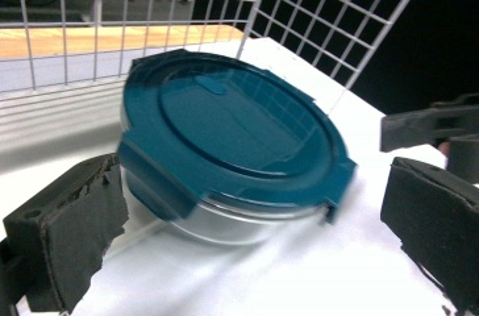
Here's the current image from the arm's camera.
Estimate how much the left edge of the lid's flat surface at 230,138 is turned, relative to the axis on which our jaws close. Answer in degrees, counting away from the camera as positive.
-19
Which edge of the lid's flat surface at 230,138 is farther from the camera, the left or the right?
The right edge.
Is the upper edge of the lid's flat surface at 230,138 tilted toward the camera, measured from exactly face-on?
Nope.
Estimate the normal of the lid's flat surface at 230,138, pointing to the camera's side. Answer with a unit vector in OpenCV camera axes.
[0.35, -0.68, -0.64]
